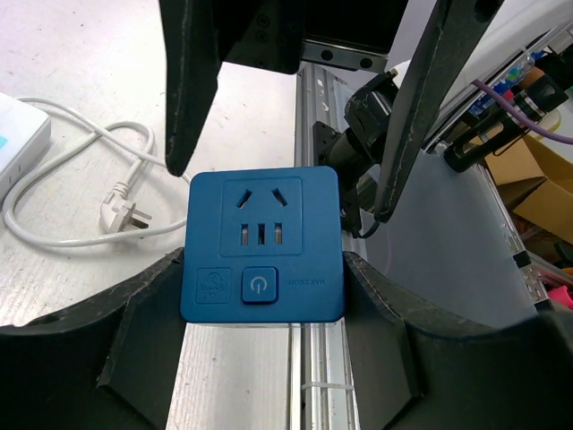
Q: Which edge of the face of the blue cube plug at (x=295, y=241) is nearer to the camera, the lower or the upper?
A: the lower edge
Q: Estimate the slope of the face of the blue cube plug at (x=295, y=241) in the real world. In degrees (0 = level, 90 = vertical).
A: 41°
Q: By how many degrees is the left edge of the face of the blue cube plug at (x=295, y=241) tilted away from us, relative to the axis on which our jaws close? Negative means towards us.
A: 6
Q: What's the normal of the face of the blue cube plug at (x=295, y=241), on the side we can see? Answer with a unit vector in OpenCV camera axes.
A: (-0.09, -0.35, -0.93)
